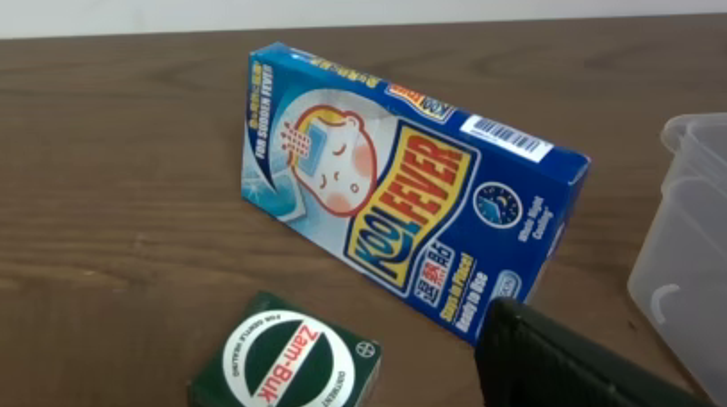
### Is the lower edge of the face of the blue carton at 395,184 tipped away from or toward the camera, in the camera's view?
away from the camera

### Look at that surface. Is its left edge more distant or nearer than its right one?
more distant

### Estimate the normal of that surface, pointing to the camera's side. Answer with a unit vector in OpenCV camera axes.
x=-0.54, y=0.38, z=-0.75

